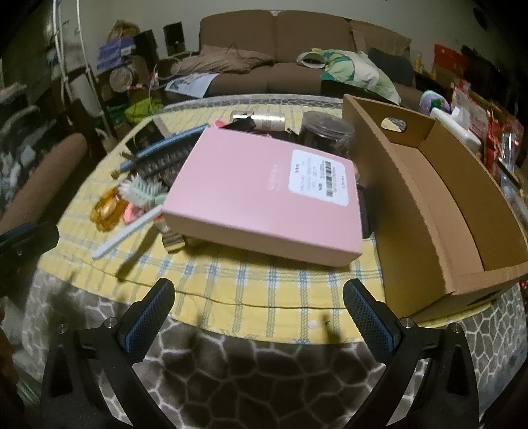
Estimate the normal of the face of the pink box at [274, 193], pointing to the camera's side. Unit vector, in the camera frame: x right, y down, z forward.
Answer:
(0.14, -0.47, -0.87)
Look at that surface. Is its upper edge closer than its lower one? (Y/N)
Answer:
N
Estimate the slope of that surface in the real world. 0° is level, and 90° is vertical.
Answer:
15 degrees
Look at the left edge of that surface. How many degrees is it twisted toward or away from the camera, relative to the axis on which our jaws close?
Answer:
toward by 6 degrees
